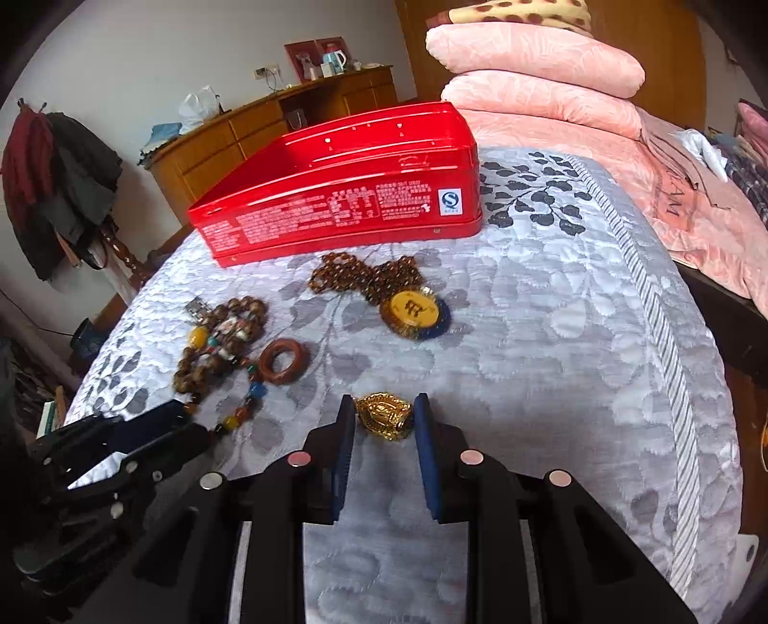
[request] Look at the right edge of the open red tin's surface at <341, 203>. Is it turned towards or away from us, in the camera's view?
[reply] Towards
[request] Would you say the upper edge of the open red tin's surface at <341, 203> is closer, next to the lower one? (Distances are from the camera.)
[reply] Yep
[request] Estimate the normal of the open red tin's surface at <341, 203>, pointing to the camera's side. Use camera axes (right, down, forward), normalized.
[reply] [-0.12, 0.74, -0.66]
